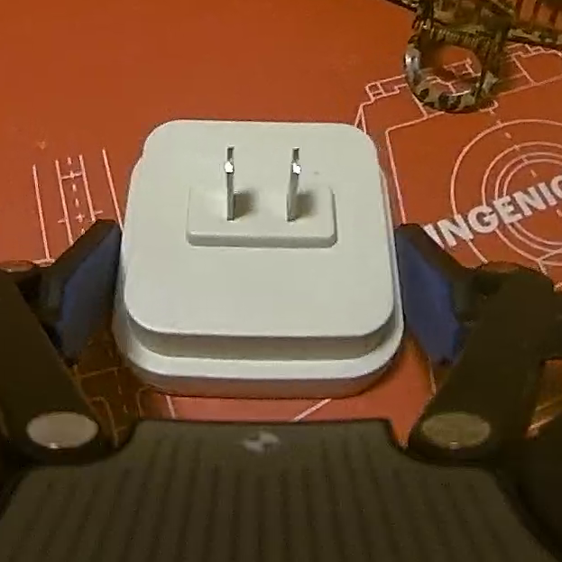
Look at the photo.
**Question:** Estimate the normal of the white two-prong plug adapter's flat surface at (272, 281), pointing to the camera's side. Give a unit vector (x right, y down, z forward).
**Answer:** (0.05, -0.44, -0.90)

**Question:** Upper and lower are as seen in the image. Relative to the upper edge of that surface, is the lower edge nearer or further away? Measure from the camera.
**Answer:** nearer

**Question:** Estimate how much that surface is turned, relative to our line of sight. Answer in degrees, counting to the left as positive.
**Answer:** -3

